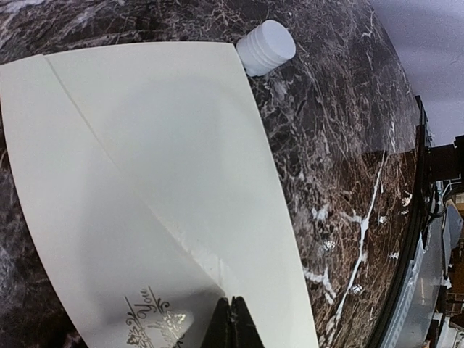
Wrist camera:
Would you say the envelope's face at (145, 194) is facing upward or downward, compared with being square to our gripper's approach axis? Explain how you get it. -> Normal (right, down, forward): (0.58, -0.12, -0.81)
Fingers: (-0.02, -0.40, 0.92)
Result: Up
